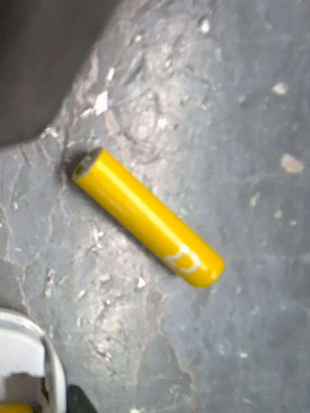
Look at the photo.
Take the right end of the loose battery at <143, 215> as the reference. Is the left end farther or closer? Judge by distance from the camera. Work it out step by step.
Ends: left <83, 156>; right <213, 283>
Axis, right to left (right, down, forward): (-0.62, -0.66, -0.44)
Result: closer
